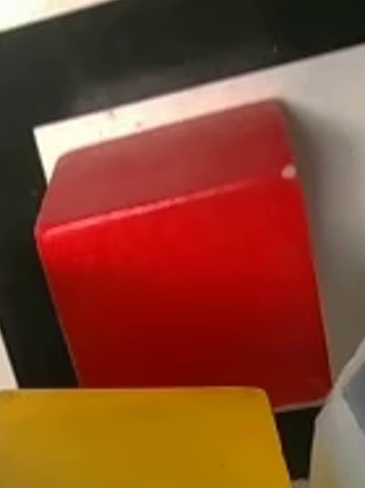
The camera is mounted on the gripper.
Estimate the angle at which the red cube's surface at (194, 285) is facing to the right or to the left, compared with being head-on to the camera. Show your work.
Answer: Normal (right, down, forward): [-0.01, 0.37, -0.93]
Result: 0°.
